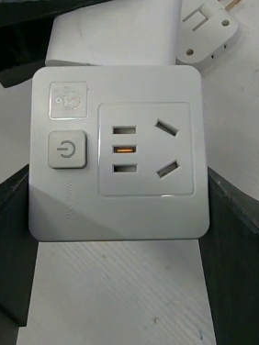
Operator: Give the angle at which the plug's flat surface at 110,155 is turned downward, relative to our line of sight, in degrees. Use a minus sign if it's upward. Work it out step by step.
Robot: Normal (right, down, forward): (0.00, -0.01, -1.00)
Result: -3
